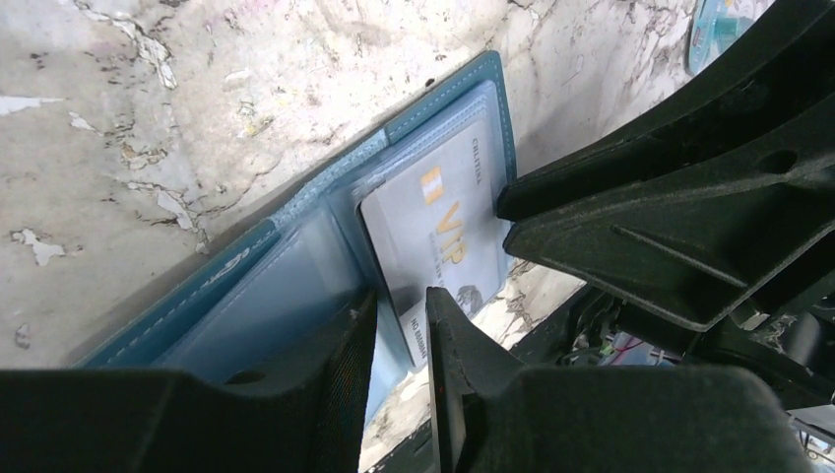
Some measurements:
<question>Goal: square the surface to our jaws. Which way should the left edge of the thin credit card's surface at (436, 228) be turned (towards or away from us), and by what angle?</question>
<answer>turn it 42 deg away from us</answer>
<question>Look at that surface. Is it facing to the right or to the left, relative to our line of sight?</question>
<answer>right</answer>
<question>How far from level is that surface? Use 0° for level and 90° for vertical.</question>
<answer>3 deg</answer>
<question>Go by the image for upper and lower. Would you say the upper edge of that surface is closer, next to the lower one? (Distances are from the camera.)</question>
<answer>yes</answer>
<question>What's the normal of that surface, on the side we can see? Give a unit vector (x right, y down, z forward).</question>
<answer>x=0.67, y=0.34, z=-0.66</answer>
